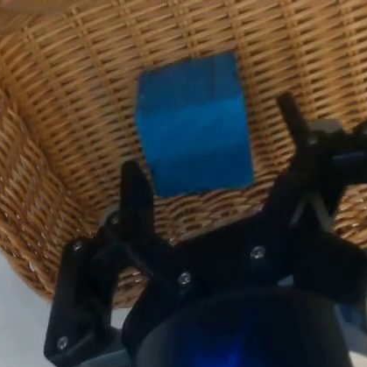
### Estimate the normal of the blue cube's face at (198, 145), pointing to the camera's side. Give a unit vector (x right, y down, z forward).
[-0.05, 0.53, -0.85]

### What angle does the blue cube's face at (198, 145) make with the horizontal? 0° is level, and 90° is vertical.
5°

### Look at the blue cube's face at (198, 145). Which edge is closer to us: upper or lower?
Upper

